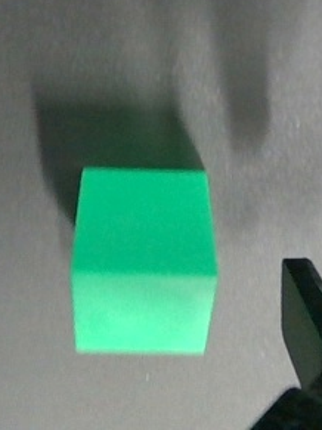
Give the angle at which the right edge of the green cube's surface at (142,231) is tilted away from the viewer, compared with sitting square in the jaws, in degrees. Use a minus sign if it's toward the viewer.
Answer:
4
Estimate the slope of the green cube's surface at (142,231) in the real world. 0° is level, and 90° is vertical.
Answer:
86°
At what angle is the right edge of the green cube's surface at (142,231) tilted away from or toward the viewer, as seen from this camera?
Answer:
Away by 2°
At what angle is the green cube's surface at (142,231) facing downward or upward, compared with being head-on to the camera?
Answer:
Up by 36°
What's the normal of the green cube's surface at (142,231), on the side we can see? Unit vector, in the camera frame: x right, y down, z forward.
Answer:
x=0.06, y=-0.60, z=-0.79
